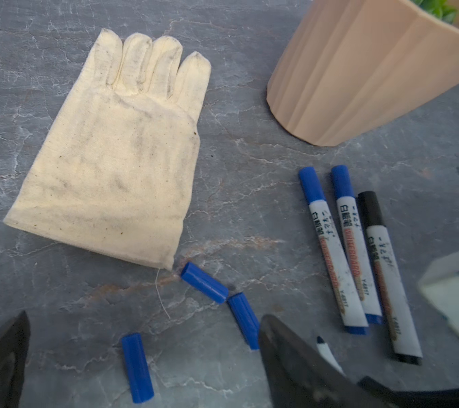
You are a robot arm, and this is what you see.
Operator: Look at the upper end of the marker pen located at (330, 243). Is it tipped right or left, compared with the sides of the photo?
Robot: left
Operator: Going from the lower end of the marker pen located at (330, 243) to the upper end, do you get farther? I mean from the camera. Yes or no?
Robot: yes
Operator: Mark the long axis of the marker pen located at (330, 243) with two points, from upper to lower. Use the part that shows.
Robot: (306, 167) and (358, 334)
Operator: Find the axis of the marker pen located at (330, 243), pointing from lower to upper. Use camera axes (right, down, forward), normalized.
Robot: [-0.14, -0.92, 0.36]
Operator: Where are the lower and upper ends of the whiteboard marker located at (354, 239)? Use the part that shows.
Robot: (374, 323) and (337, 166)
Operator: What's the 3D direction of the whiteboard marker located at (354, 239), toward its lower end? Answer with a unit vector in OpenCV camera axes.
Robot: [0.00, 0.89, -0.45]
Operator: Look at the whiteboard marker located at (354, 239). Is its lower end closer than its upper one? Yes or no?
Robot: yes
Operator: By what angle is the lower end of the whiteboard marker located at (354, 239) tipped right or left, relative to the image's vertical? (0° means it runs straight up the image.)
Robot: right by 13 degrees
